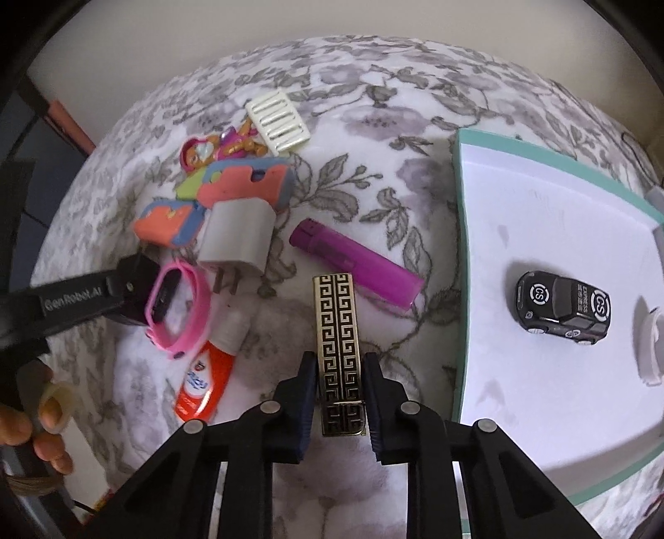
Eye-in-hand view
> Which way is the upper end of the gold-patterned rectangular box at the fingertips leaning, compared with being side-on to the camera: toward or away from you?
Away from me
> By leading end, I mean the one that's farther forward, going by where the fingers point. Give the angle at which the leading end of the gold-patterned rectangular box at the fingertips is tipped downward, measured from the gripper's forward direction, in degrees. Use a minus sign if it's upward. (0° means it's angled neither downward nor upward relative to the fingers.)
-52
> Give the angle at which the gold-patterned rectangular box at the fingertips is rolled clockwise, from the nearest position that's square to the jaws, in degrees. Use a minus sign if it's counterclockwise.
-6
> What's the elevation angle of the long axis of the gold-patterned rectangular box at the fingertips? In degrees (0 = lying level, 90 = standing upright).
6°
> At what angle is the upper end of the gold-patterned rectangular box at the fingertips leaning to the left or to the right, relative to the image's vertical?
To the left by 5°
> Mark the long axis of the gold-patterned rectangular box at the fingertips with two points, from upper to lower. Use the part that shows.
x=331, y=274 and x=345, y=435
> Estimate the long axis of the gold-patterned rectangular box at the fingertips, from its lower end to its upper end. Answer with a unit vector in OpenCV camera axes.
x=-0.07, y=-0.88, z=0.47
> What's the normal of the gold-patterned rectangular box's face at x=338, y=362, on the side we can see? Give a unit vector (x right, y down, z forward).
x=-0.04, y=-0.49, z=-0.87
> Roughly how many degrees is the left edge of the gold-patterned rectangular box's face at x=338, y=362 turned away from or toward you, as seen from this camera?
Away from me by 1°
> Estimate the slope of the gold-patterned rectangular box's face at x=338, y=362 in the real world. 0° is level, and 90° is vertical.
11°
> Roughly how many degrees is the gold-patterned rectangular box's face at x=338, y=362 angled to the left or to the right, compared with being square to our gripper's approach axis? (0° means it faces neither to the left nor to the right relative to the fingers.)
To the left by 2°
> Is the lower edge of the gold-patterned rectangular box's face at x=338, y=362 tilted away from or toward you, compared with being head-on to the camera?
Toward me
